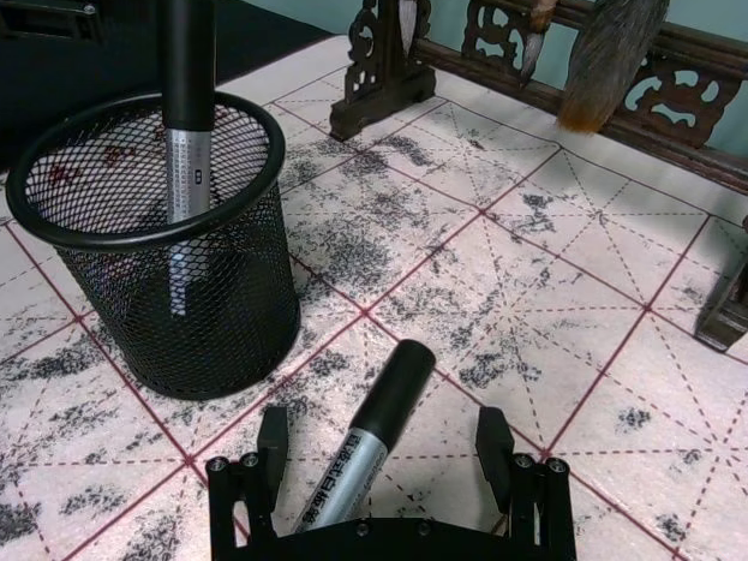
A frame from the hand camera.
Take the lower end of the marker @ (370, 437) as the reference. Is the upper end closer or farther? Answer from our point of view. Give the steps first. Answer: Ends: upper (421, 344); lower (312, 542)
Axis, lower to upper (right, down, forward): (0.46, -0.67, 0.58)
Result: farther
